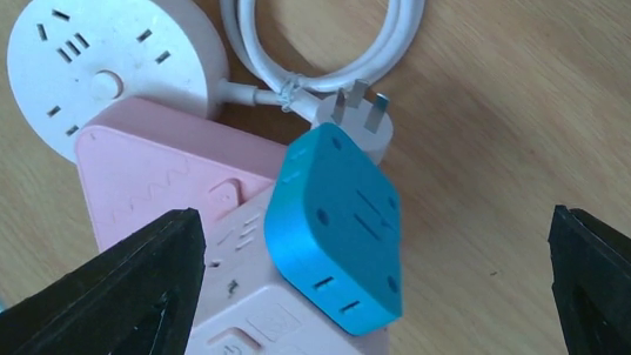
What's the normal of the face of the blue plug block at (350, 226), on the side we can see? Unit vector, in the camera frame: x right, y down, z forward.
(0.75, -0.44, -0.49)
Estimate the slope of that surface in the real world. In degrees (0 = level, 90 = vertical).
86°.
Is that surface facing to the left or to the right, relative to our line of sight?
To the right.
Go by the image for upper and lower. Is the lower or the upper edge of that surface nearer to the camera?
The lower edge.
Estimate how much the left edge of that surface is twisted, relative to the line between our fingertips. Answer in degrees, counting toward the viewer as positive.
53
